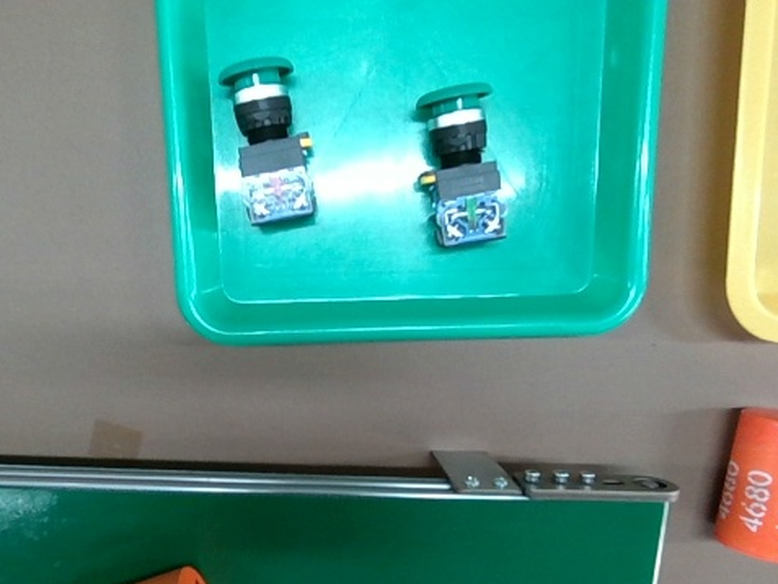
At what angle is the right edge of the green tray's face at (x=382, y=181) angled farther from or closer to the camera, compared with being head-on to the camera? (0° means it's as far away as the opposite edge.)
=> 4 deg farther
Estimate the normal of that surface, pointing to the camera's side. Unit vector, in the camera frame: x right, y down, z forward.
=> [0.08, 0.04, -1.00]
